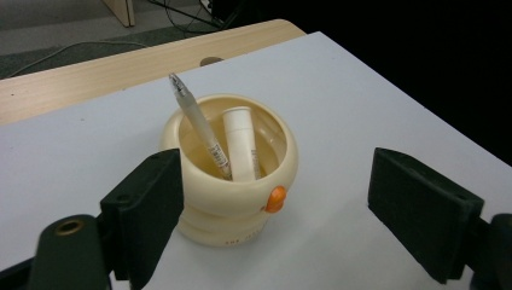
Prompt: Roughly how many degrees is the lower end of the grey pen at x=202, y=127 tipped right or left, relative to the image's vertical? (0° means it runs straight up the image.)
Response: 31° right

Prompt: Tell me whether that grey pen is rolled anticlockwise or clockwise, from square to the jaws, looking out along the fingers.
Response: anticlockwise

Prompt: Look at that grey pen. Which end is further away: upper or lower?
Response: lower

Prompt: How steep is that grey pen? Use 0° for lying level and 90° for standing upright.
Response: 50°

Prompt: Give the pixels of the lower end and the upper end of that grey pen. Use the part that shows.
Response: x=232, y=178 and x=170, y=74

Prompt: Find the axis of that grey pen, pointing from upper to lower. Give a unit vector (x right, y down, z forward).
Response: x=0.39, y=0.78, z=0.49

